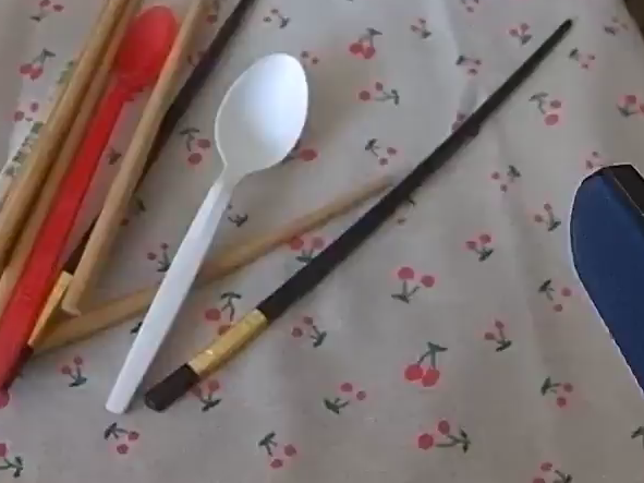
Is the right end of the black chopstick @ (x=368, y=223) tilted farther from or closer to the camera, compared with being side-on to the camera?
Farther.
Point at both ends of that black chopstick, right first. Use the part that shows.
(x=571, y=19) and (x=148, y=406)
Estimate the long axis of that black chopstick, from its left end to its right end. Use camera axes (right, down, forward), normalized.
x=0.70, y=-0.63, z=0.34
